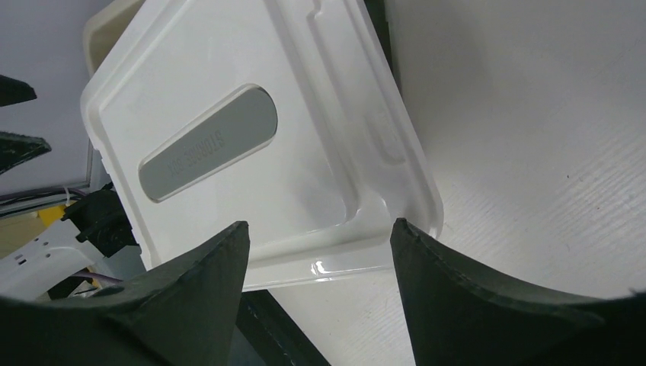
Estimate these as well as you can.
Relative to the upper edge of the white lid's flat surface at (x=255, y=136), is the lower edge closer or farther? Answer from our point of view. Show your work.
Normal (right, down, forward): (-0.53, 0.24, -0.82)
Result: Farther
